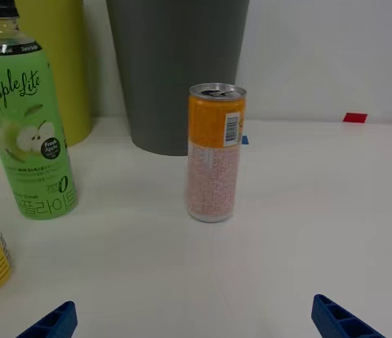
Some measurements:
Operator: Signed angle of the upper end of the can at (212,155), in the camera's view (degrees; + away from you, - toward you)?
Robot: -26
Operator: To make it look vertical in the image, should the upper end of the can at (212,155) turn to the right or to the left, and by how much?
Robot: Turn it 5° left
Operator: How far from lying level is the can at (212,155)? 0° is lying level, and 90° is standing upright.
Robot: 89°
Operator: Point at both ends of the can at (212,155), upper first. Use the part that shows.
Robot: (217,83) and (206,222)
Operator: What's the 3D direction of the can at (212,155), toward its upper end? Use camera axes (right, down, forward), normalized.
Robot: x=0.04, y=-0.88, z=-0.47
